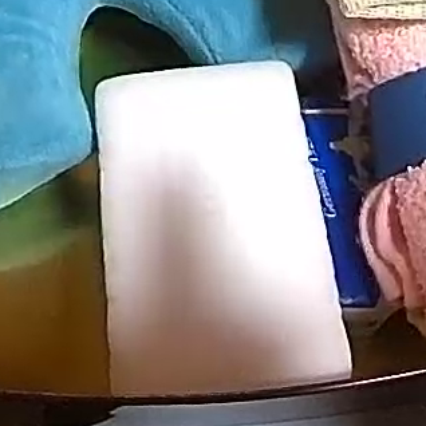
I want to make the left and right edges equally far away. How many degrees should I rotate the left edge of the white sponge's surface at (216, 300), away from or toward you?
Turn it 4° away from me

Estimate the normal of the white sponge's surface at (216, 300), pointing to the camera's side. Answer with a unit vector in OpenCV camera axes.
x=0.06, y=-0.13, z=-0.99

